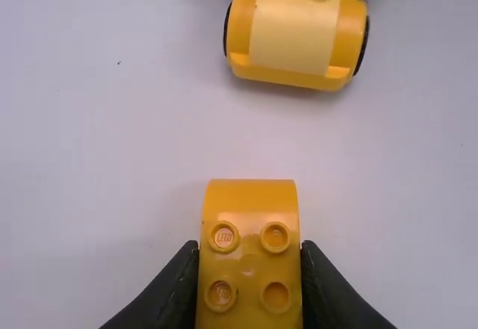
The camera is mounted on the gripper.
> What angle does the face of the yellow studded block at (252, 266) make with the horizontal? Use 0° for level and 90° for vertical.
2°.
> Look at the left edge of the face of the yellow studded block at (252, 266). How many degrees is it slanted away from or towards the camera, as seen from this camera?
1° away.
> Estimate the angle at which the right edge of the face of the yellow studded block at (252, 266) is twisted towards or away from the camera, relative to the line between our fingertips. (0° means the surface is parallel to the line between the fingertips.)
2° towards.
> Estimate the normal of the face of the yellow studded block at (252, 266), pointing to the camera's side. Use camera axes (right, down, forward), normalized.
(-0.06, -0.32, -0.95)
